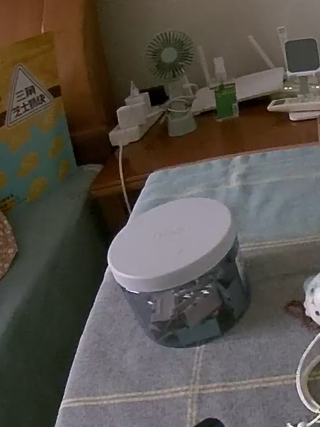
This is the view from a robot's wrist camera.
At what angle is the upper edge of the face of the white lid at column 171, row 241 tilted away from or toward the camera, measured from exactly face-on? away by 57°
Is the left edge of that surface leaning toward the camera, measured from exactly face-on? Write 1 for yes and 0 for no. 0
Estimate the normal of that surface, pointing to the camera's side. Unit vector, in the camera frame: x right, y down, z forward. x=-0.31, y=-0.83, z=-0.47
